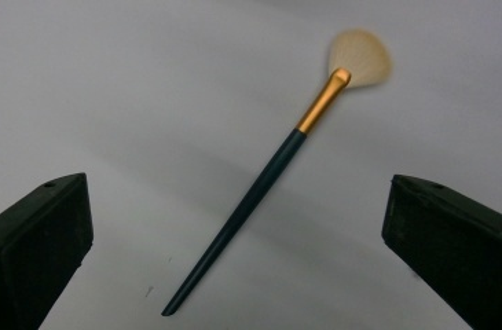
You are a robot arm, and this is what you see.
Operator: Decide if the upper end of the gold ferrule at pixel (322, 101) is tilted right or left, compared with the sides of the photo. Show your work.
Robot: Ends: upper (346, 70); lower (300, 131)
Result: right
